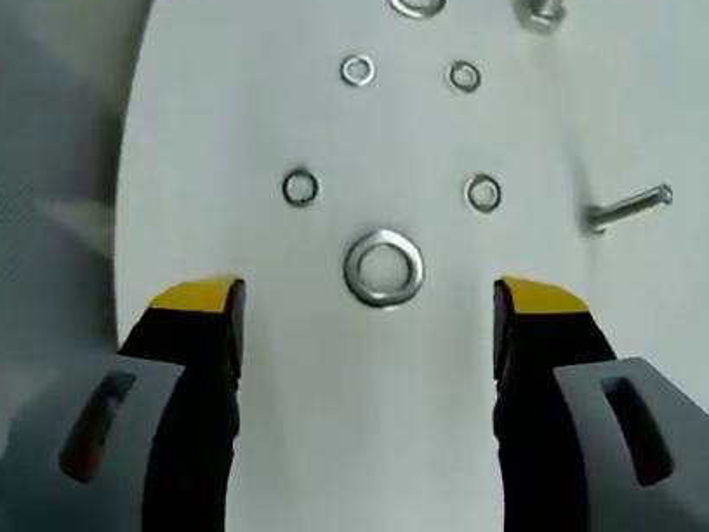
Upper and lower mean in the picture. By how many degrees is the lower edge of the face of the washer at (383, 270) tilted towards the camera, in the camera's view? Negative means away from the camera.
1

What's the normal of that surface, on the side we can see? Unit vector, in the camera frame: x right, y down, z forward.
x=-0.04, y=-0.02, z=-1.00

